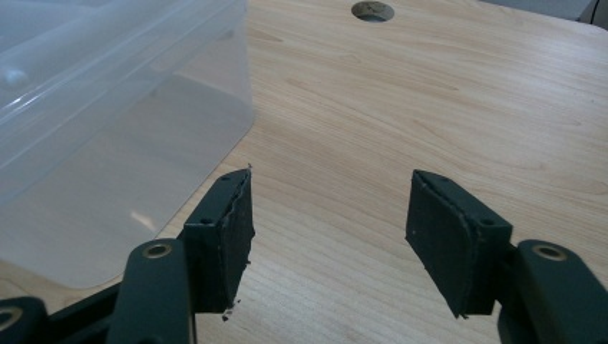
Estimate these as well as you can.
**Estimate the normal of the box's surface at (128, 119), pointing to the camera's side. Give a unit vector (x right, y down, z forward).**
x=0.87, y=0.45, z=-0.20

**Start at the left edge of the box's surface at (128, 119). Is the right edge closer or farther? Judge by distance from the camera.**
farther

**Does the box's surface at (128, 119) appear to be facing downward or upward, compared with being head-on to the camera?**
downward

